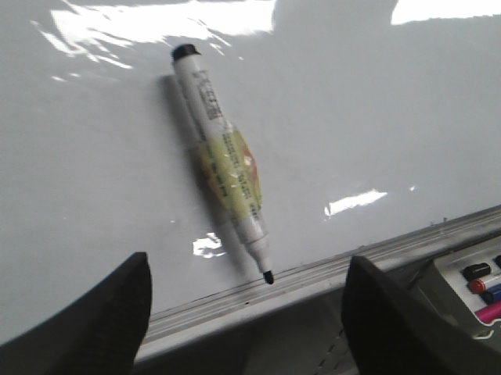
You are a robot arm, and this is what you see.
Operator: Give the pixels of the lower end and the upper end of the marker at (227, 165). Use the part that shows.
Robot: (273, 283) and (181, 45)
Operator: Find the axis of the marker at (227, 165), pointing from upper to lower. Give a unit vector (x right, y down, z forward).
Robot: (0.35, 0.93, 0.12)
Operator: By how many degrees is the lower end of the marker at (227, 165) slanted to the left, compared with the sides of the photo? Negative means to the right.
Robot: -21
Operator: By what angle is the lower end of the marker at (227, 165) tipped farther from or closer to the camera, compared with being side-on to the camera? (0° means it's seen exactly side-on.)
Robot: farther from the camera by 3 degrees
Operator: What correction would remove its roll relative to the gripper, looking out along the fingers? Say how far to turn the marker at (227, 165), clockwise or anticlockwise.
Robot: turn it clockwise by 24 degrees
